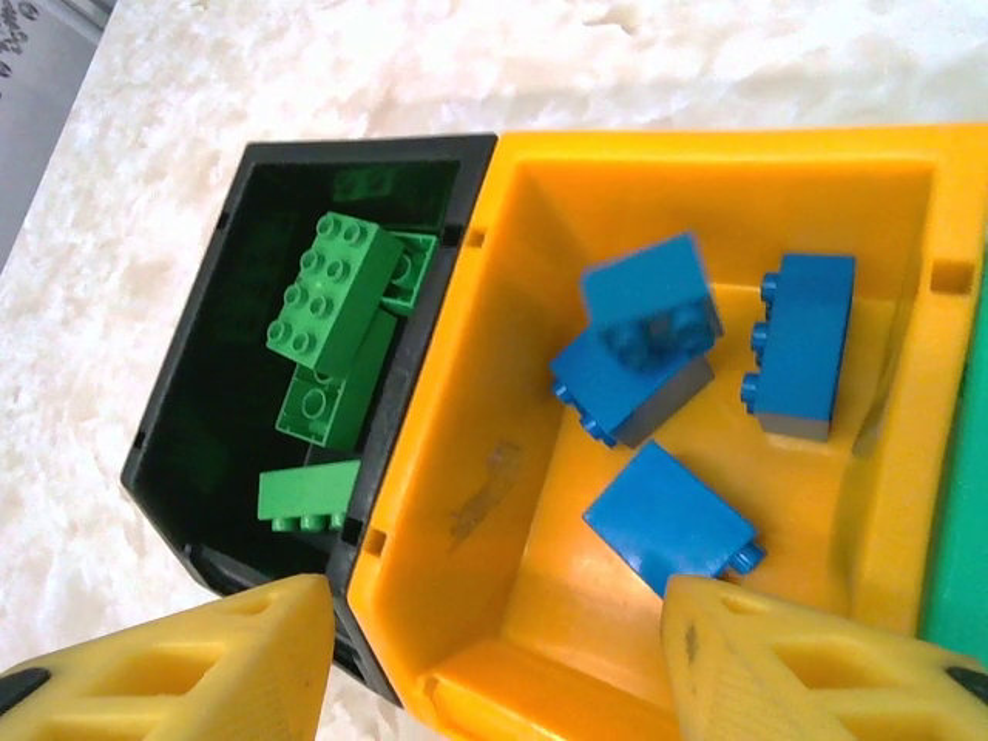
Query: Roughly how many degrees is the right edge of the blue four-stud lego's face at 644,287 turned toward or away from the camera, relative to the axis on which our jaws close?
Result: Toward by 27 degrees.
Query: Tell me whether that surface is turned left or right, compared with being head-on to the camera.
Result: Left.
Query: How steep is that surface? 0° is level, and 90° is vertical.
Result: 3 degrees.
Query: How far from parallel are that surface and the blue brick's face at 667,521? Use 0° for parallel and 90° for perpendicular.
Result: 3 degrees.
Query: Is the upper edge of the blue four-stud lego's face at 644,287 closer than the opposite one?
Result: No.
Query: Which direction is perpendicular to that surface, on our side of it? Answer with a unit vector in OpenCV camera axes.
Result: (-0.45, -0.32, -0.83)
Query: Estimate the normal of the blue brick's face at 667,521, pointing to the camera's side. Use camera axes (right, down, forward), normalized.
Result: (-0.47, -0.27, -0.84)
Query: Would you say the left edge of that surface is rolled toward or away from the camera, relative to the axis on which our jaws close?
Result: Away.
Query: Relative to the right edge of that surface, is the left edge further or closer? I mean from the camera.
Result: Further.
